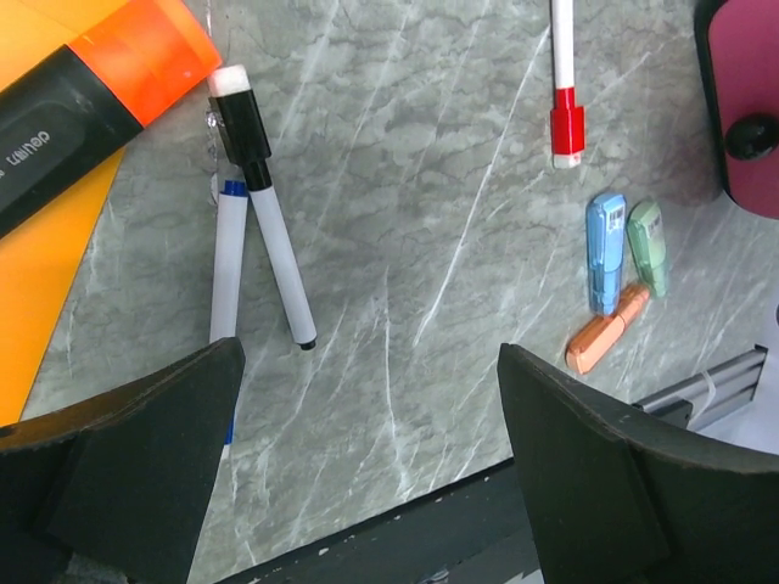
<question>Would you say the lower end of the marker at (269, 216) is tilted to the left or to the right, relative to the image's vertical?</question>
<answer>Right.</answer>
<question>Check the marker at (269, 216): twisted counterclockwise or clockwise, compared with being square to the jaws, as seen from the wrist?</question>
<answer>CCW.</answer>
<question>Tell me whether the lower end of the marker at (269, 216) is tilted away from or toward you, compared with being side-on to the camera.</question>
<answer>Away.</answer>
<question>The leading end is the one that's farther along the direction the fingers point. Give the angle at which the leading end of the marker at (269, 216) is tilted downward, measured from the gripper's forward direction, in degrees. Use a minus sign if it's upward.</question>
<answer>-71</answer>
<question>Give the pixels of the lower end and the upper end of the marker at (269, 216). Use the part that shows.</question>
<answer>(310, 349) and (223, 68)</answer>
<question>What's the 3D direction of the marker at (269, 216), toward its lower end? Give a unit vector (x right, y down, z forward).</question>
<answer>(0.16, 0.85, 0.51)</answer>
